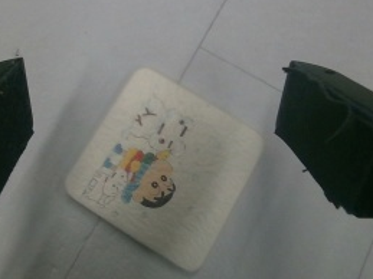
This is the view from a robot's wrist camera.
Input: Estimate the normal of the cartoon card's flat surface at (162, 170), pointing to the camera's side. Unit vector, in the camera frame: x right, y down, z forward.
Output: x=0.18, y=-0.08, z=-0.98
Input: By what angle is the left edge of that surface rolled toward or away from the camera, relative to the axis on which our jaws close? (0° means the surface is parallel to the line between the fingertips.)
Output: 1° toward
